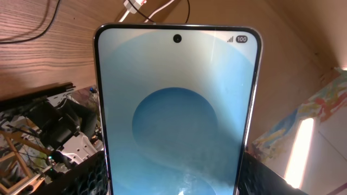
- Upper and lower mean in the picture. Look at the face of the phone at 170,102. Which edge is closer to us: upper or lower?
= Upper.
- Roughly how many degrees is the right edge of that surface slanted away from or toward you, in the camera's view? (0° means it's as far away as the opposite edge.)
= Toward by 2°.
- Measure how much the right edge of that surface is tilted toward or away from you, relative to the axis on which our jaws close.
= Toward by 1°.
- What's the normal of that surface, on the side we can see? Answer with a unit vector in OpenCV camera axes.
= [-0.02, 0.31, -0.95]
